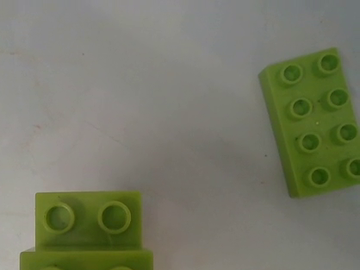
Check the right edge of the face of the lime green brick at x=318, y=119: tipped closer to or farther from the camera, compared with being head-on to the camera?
Farther.
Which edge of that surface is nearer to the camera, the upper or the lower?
Lower.
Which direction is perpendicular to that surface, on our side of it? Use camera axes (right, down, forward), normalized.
(0.13, -0.21, -0.97)
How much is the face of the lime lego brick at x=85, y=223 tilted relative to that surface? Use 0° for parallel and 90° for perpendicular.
4°.
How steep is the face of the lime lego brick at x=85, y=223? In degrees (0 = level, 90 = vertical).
4°.
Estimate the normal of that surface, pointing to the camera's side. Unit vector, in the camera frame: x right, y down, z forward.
(0.19, -0.24, -0.95)
